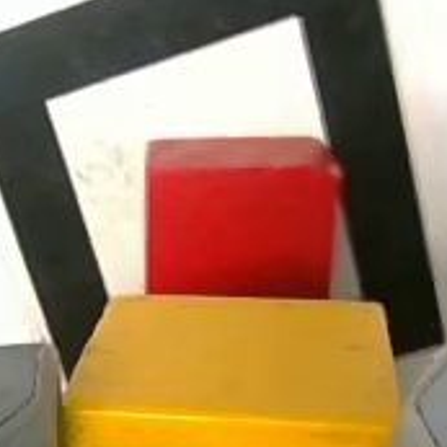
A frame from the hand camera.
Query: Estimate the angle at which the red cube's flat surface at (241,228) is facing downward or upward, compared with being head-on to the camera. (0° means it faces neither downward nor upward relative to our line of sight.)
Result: 10 deg downward
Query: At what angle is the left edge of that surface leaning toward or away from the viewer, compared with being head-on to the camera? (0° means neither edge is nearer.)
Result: 4 deg toward the viewer
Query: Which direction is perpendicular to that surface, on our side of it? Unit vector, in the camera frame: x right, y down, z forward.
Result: x=0.05, y=0.17, z=-0.98
